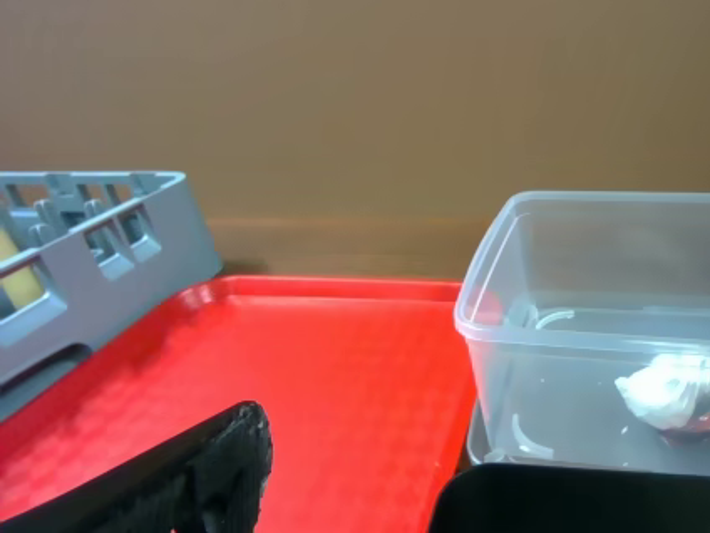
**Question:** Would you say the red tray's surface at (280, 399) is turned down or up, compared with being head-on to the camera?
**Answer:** Up

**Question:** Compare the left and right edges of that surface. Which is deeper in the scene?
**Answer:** Left

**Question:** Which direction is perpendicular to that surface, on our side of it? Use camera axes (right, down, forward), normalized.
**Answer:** x=-0.18, y=-0.87, z=-0.45

